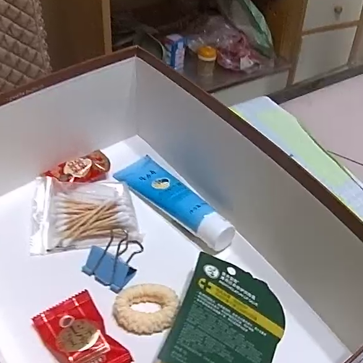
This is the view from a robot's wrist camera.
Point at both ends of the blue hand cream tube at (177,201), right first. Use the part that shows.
(230,243) and (125,159)
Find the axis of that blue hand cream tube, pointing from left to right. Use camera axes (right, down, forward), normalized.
[0.60, 0.45, -0.66]
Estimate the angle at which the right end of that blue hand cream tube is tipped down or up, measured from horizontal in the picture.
down by 39 degrees
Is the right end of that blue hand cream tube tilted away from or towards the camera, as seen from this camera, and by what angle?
towards by 41 degrees
